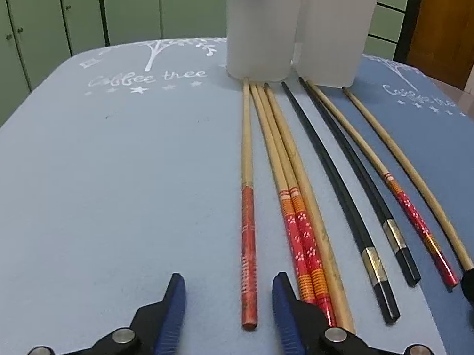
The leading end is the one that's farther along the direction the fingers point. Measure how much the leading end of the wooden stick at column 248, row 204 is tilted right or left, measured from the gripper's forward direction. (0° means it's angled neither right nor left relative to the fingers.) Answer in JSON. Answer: {"direction": "right", "degrees": 3}
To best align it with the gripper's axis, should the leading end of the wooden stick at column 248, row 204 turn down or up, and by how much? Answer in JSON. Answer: {"turn": "down", "degrees": 33}
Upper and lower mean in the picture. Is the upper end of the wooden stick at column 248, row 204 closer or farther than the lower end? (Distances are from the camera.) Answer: Farther.
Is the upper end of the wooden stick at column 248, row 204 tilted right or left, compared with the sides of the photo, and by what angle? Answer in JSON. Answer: {"direction": "left", "degrees": 1}
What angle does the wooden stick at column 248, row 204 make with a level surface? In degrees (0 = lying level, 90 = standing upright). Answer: 1 deg.
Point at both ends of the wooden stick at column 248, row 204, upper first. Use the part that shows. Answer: column 244, row 78 and column 248, row 330
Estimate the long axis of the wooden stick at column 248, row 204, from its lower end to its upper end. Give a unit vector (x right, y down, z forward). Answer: x=0.01, y=-0.67, z=0.74
